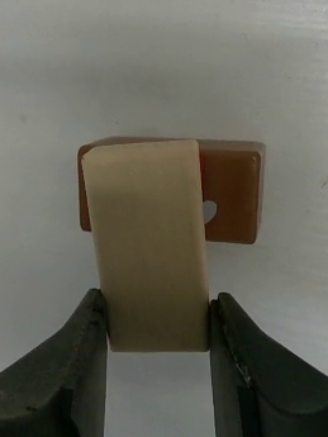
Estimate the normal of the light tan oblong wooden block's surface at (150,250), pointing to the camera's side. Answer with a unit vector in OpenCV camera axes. [-0.10, 0.25, -0.96]
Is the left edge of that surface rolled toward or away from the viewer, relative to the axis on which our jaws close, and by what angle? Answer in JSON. {"direction": "away", "degrees": 6}
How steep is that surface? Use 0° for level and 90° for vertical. 9°
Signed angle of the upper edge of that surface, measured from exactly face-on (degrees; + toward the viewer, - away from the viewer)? 18
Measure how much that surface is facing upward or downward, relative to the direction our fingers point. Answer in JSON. {"direction": "up", "degrees": 33}
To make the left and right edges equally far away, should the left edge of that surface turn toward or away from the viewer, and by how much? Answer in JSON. {"turn": "toward", "degrees": 7}
